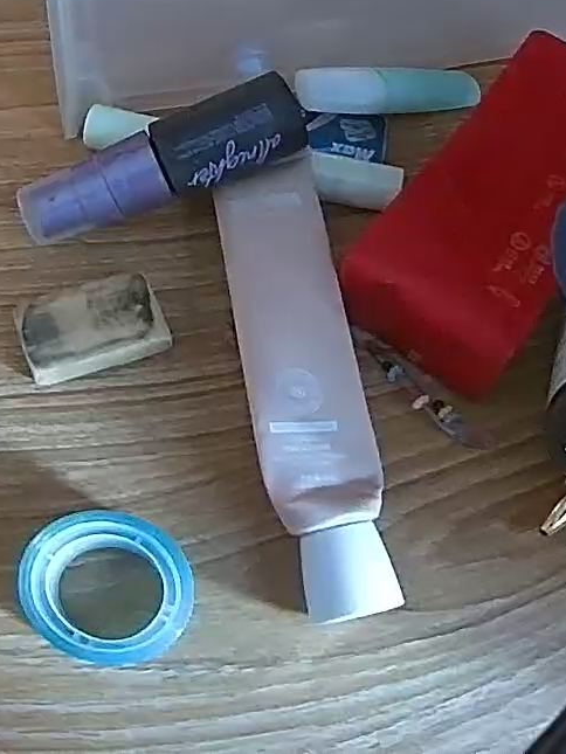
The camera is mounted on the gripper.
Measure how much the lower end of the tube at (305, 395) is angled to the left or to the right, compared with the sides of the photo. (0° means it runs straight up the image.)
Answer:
right by 13°
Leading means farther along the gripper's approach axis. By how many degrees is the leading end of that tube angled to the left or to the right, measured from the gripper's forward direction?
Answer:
left by 9°
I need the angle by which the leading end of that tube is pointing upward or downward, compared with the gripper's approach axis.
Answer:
up by 21°
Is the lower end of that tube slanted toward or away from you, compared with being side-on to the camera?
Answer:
toward
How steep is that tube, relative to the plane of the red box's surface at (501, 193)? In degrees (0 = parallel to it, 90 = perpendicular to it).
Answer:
1°
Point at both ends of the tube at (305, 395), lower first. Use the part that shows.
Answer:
(357, 618) and (256, 165)
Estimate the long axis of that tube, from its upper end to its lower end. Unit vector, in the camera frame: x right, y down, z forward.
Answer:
[0.18, 0.91, -0.38]
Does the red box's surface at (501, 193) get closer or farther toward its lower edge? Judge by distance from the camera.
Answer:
closer
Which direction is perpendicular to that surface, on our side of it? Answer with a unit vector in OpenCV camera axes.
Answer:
[0.04, -0.37, -0.93]
